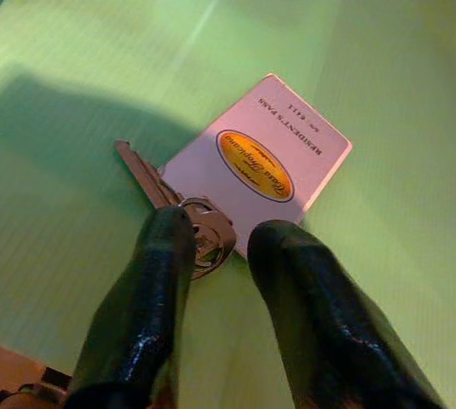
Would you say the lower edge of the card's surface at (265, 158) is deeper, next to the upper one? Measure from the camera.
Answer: no
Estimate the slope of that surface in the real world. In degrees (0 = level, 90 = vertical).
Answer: 3 degrees
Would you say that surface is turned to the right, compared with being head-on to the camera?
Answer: yes
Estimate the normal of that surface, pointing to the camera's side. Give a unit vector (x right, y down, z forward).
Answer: (0.44, -0.37, -0.82)
